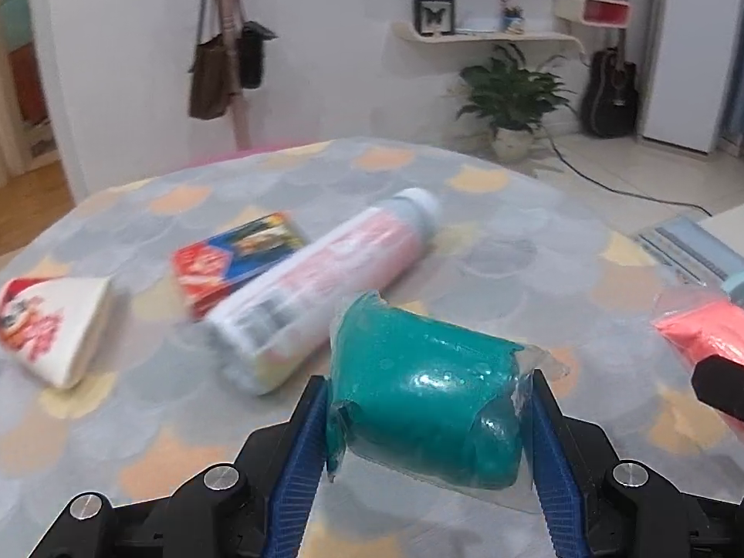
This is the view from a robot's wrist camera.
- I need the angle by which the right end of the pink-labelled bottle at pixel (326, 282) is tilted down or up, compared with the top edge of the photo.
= 38 deg up
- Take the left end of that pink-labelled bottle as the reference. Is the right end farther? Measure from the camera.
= Yes
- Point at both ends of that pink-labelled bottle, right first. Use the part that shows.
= (436, 197) and (219, 369)
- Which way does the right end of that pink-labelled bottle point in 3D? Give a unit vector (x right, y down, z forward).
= [0.61, -0.51, 0.61]
